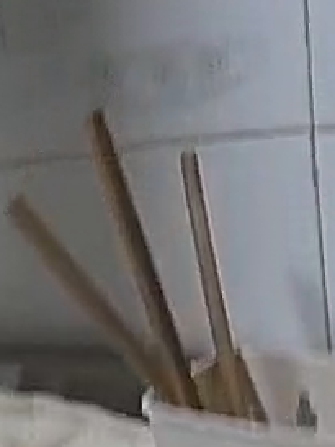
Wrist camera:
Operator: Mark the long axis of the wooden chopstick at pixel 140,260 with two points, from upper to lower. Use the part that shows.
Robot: 91,111 and 192,409
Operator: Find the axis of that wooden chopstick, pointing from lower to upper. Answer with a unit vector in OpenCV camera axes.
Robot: (-0.32, -0.94, -0.09)
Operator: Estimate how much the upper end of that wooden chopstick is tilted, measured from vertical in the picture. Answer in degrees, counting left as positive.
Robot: 19
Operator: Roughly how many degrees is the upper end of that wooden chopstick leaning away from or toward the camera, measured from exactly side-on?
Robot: toward by 7°
